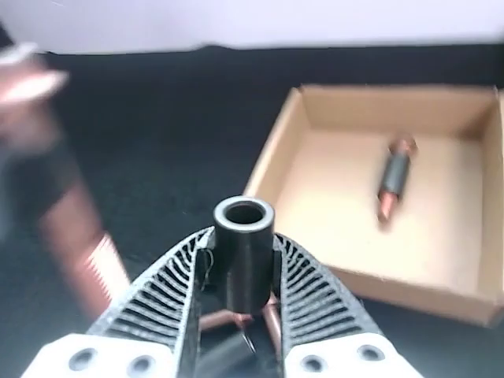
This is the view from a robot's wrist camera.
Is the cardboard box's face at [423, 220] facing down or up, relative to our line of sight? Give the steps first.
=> Normal (right, down, forward): x=-0.24, y=-0.61, z=-0.76
Result: Up.
